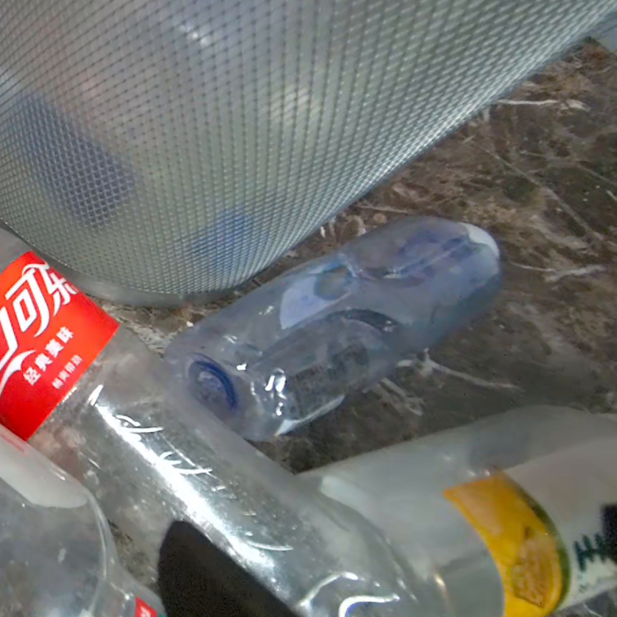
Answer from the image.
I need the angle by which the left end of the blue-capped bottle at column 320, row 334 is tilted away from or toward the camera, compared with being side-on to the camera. 50° toward
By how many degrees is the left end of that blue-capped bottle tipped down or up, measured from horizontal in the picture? 30° down
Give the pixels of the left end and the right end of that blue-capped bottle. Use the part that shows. column 191, row 407 and column 492, row 237
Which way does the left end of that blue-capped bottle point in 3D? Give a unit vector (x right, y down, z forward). (-0.57, 0.38, -0.73)
